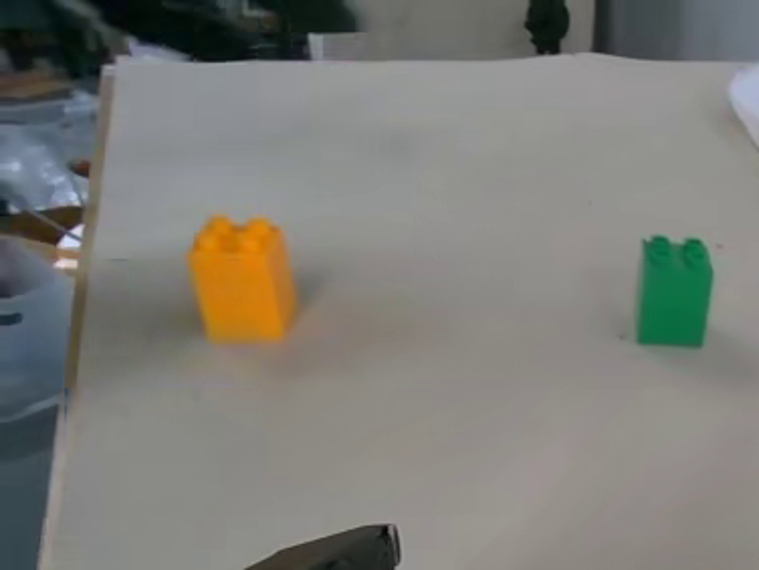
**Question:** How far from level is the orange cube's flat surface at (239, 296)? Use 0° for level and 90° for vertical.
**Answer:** 87°

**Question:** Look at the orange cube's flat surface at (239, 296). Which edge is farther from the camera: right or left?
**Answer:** left

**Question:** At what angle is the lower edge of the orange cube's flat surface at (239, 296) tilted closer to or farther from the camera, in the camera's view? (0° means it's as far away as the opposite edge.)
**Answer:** 26° farther

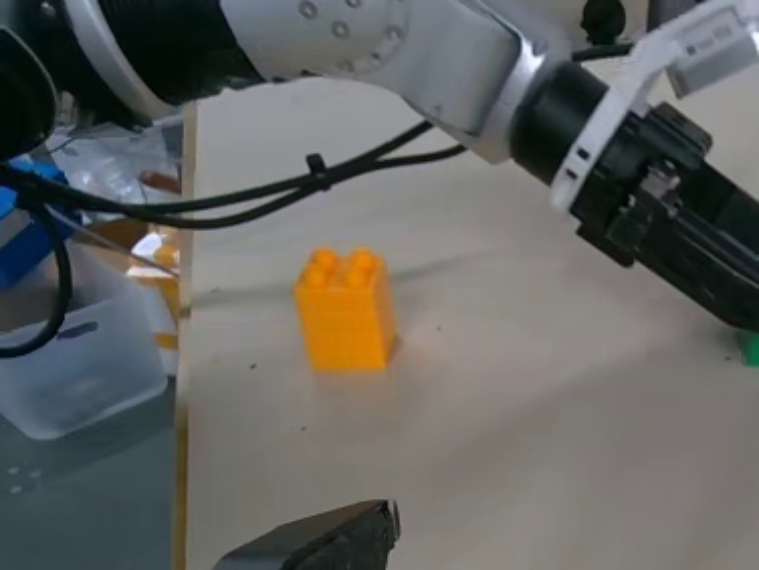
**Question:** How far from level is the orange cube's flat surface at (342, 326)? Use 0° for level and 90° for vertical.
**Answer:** 89°

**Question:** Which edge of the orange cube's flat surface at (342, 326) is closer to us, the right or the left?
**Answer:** right

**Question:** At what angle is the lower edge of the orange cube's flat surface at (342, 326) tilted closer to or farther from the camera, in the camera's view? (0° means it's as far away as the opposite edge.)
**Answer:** 33° farther

